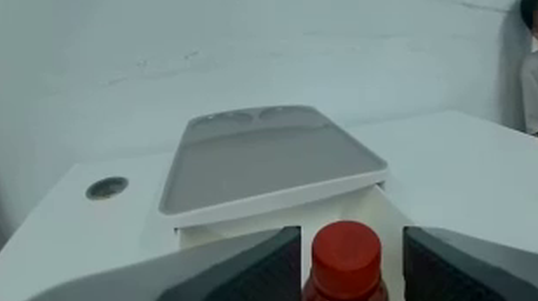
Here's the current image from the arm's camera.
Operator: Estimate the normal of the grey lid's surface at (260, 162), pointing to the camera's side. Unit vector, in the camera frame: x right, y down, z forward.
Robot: [-0.10, -0.91, -0.40]
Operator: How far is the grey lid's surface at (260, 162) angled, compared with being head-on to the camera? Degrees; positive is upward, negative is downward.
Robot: 64
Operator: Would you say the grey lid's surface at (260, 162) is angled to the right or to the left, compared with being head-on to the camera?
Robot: left
